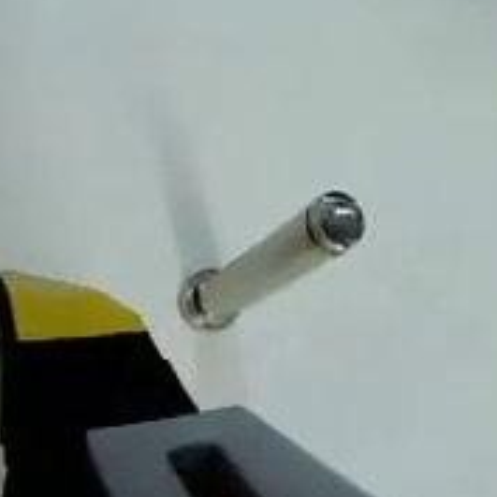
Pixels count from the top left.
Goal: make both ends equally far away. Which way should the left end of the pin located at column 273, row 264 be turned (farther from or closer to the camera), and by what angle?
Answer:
turn it closer to the camera by 57°
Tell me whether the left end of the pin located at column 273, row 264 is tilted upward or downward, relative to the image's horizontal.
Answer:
down
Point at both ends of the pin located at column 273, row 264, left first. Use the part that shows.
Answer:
column 182, row 318 and column 359, row 203
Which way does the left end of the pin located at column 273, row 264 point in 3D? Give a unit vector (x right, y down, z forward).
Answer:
(-0.47, 0.32, 0.82)
